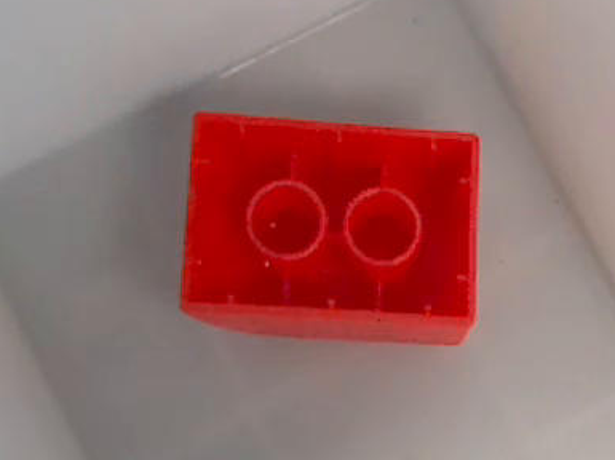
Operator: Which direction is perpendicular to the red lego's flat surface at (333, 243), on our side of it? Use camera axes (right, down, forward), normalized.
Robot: [-0.07, -0.21, -0.98]
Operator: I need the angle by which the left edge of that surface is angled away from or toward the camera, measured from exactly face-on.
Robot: 3 degrees away
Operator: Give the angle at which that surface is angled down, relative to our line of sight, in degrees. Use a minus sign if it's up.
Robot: -11
